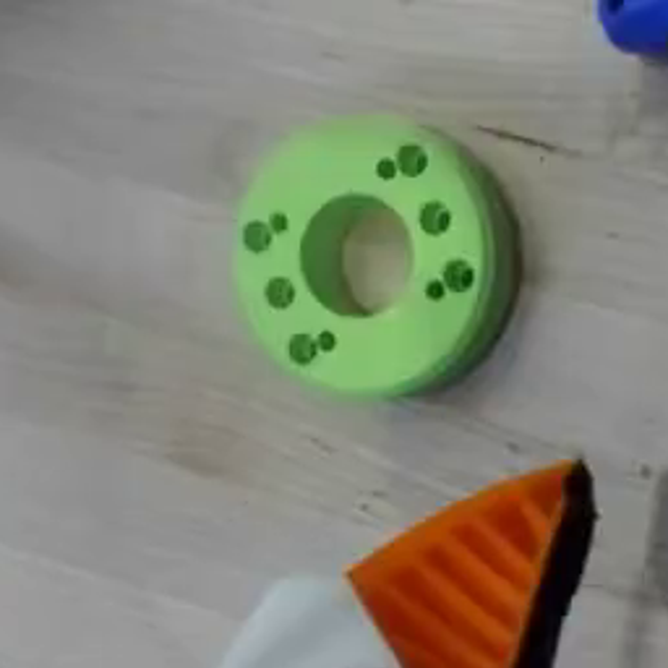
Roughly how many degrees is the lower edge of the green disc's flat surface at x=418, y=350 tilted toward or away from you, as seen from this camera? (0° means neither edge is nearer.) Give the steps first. Normal (right, down, forward): (-0.54, -0.05, -0.84)
Result: Toward by 2 deg
